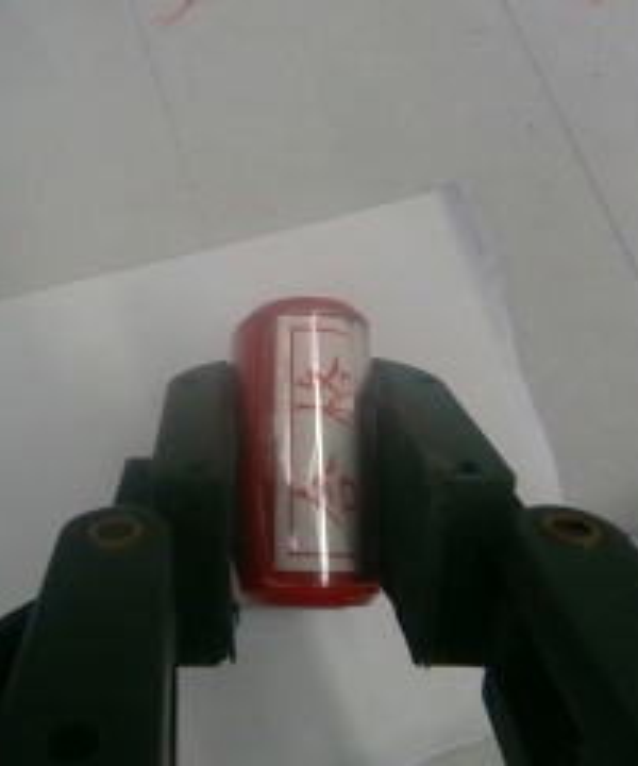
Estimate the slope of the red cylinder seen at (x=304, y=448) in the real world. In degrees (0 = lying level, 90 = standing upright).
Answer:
1 degree
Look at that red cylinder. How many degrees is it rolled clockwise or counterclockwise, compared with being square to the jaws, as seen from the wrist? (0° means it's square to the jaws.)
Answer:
counterclockwise by 1 degree
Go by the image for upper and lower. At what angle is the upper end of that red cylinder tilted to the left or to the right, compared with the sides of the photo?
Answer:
to the left by 2 degrees
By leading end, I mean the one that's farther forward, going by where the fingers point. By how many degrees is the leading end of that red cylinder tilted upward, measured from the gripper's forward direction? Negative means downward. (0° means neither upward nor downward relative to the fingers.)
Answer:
58
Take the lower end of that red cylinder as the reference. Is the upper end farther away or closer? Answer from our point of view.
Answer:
farther away
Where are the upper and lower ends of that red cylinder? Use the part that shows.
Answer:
(x=297, y=297) and (x=310, y=605)
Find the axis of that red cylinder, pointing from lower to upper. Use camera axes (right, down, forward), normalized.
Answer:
[-0.05, -0.97, 0.26]
